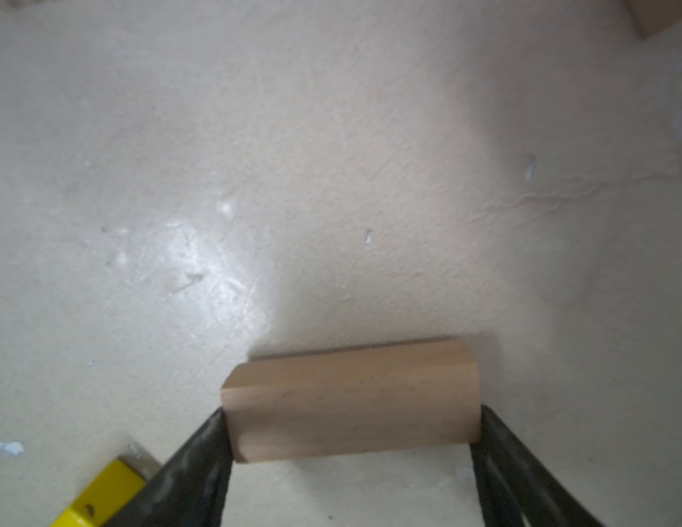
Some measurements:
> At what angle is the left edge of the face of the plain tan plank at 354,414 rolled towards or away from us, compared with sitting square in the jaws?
away from us by 2°
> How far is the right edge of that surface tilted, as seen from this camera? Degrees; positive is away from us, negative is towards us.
-1
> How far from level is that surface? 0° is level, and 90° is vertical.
3°
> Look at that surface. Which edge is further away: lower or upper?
the lower edge
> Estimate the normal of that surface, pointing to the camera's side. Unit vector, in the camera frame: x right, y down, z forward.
[-0.06, 0.16, -0.99]
